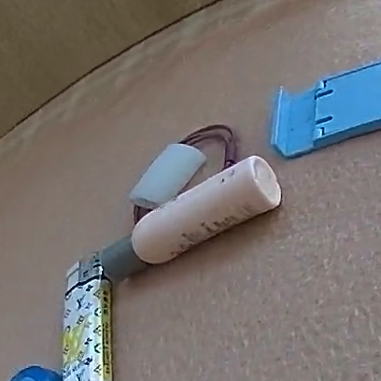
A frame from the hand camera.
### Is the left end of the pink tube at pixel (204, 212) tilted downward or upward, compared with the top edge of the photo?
Down.

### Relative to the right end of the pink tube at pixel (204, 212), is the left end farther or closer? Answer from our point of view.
Farther.

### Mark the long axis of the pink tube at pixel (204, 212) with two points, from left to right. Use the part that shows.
(134, 252) and (275, 175)

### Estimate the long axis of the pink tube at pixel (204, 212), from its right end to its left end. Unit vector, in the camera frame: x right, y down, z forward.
(-0.77, 0.44, 0.47)

